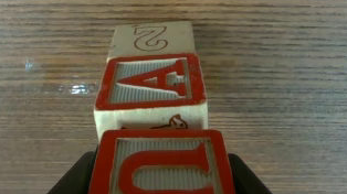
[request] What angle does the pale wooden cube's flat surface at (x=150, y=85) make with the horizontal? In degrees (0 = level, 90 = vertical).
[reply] 90 degrees
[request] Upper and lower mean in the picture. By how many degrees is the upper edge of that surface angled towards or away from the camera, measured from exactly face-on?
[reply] Away by 57 degrees
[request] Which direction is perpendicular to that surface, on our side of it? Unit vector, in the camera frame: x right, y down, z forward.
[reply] x=-0.06, y=-0.82, z=-0.57
